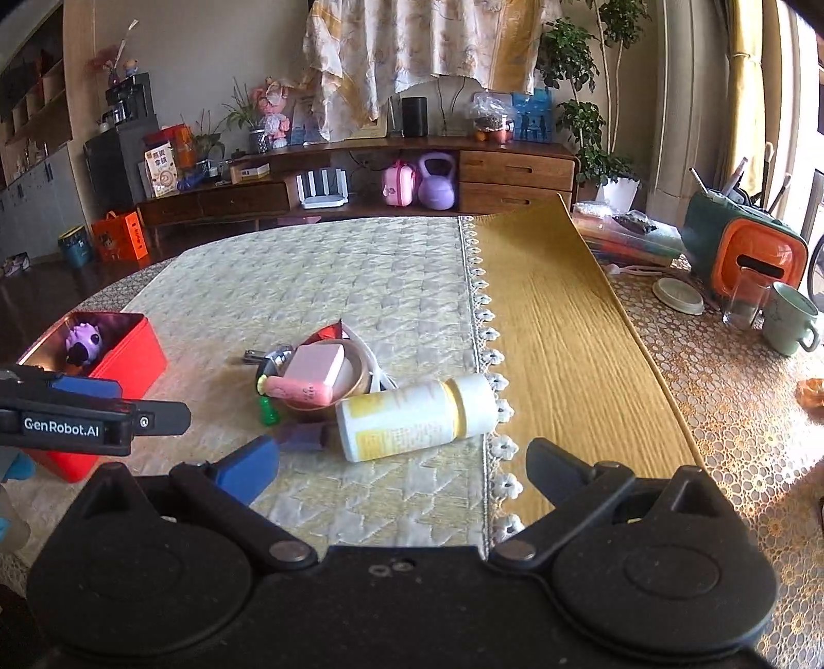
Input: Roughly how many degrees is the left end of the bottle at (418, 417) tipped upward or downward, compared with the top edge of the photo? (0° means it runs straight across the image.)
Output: downward by 16 degrees
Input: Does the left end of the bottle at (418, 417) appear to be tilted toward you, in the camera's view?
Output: yes
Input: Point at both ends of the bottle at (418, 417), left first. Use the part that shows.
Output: (340, 438) and (494, 395)
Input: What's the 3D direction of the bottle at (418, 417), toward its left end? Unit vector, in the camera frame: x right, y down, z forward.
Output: x=-0.95, y=0.23, z=-0.21
